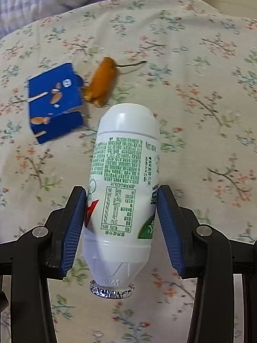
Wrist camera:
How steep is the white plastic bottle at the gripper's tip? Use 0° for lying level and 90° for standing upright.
4°.

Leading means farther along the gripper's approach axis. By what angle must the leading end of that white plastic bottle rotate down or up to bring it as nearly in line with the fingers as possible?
Turn it 54° down.

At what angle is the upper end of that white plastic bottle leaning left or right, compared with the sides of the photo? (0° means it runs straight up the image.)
5° right.

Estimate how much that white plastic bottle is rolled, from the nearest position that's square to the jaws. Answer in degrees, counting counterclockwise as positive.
-6

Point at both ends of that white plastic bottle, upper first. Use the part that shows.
(130, 103) and (113, 293)

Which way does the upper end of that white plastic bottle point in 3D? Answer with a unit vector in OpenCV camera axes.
[0.08, -0.98, 0.20]

